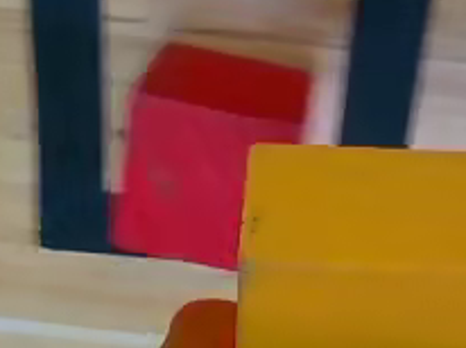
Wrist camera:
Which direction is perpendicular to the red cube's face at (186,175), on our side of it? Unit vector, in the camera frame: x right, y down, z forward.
x=-0.16, y=0.36, z=-0.92
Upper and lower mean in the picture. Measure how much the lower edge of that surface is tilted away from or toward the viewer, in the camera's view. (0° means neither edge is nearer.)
21 degrees away
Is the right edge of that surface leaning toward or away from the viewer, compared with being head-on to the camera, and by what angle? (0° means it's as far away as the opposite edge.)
13 degrees toward
